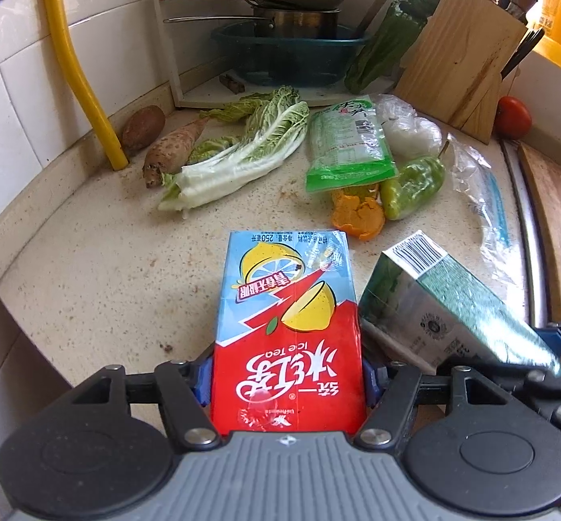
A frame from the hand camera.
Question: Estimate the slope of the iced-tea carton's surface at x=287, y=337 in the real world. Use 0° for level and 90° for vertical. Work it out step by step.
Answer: Normal (right, down, forward): [-0.02, -0.58, -0.81]
Up: [0.00, -0.58, -0.81]
Result: 1 degree

